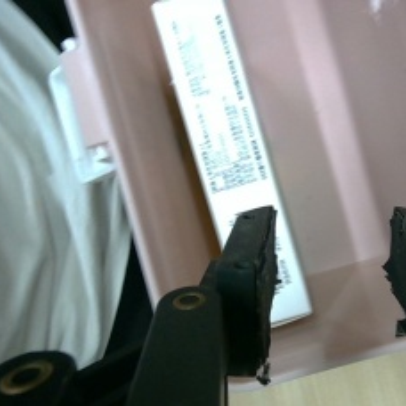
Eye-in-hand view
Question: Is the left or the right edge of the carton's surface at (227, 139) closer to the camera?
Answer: right

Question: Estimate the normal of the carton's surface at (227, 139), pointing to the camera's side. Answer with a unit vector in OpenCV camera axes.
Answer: x=-0.25, y=0.01, z=-0.97

